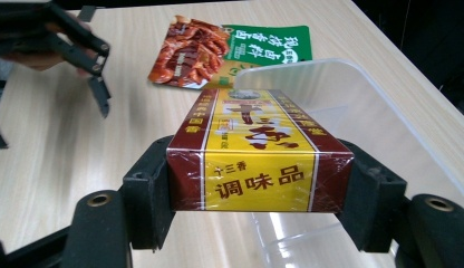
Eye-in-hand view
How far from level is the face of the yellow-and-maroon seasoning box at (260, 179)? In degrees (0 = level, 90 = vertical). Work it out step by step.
Normal (right, down, forward): x=0.02, y=0.28, z=-0.96
Up: x=0.09, y=-0.56, z=-0.83
Result: 51°
